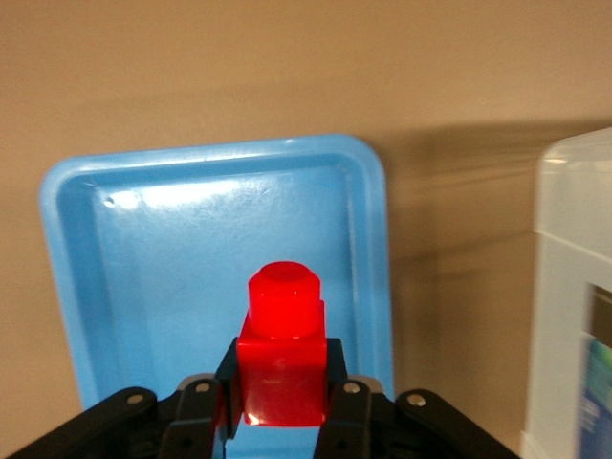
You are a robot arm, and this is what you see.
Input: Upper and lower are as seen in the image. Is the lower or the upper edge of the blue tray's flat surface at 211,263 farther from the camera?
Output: Lower.
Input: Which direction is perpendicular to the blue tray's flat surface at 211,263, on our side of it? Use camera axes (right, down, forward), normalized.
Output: x=-0.02, y=0.19, z=-0.98
